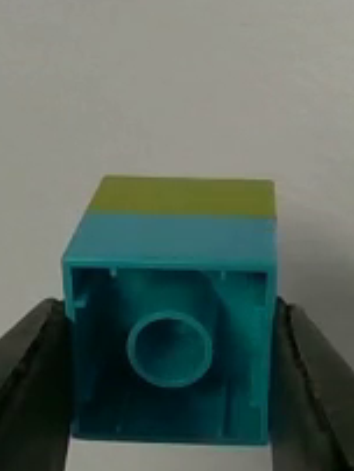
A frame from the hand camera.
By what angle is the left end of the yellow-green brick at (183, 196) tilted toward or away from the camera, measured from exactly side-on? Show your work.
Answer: Ends: left (89, 193); right (276, 199)
Axis, right to left (right, down, forward): x=-1.00, y=-0.03, z=0.02
Result: 1 degree away from the camera
